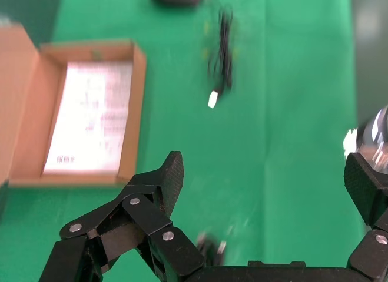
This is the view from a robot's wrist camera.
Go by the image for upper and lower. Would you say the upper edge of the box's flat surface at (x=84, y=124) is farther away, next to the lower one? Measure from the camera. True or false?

true

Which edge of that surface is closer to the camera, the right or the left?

right

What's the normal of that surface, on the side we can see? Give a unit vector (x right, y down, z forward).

(-0.26, -0.25, -0.93)

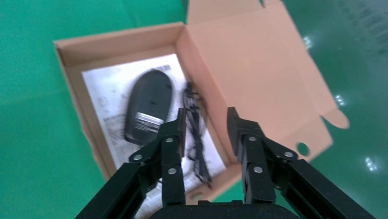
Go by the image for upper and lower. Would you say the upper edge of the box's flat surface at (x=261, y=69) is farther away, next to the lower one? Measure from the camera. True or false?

true

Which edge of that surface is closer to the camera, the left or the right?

left

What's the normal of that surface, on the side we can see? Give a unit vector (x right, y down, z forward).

(0.32, -0.25, -0.91)

